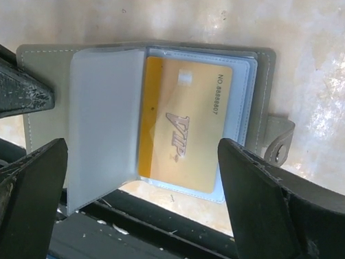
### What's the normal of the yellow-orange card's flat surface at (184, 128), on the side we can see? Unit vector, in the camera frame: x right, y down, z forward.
x=-0.23, y=0.32, z=-0.92

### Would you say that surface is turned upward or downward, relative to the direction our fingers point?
Upward.

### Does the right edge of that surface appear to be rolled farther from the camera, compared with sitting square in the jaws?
No.

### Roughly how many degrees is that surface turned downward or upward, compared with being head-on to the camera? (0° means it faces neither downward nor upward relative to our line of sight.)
19° downward.

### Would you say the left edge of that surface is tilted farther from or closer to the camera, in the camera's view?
Farther from the camera.

